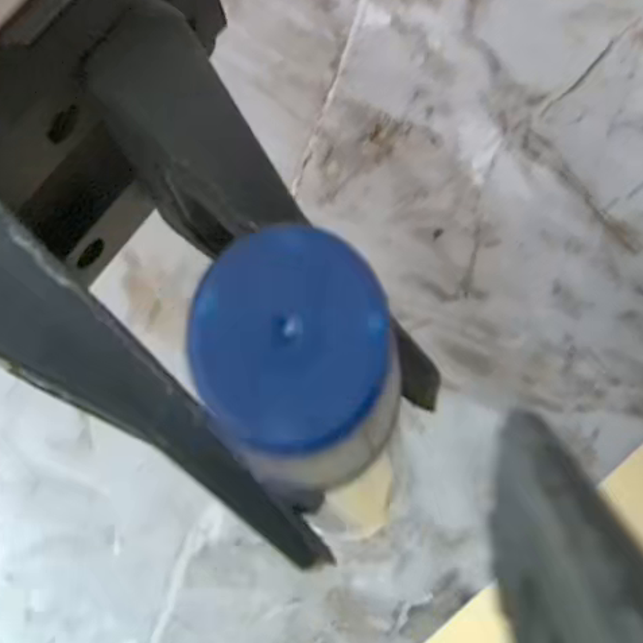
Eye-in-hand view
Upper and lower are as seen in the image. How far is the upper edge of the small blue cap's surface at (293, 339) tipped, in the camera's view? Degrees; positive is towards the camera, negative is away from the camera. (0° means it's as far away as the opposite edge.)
-8
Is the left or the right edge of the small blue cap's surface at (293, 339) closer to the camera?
The right edge
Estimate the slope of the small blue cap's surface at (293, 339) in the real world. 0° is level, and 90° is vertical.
15 degrees
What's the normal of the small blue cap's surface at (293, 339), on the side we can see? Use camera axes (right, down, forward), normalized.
x=-0.12, y=-0.15, z=-0.98
